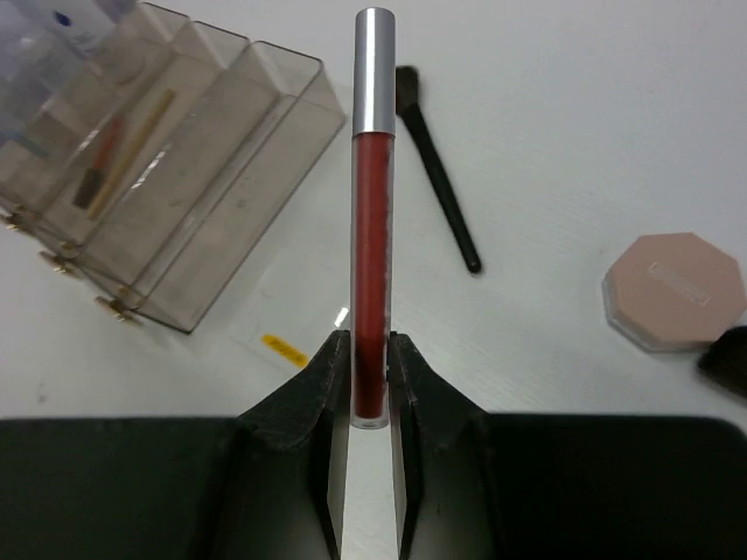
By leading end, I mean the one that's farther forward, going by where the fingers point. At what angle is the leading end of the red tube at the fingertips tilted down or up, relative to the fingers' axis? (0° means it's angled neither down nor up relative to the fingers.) 41 degrees up.
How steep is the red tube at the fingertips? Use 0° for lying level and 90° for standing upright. 21 degrees.
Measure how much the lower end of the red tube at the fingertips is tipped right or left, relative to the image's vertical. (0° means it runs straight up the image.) 1 degree left.
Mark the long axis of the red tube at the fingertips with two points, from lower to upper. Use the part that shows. (367, 428) and (375, 8)
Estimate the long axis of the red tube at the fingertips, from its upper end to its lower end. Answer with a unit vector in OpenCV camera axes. x=-0.02, y=1.00, z=0.00
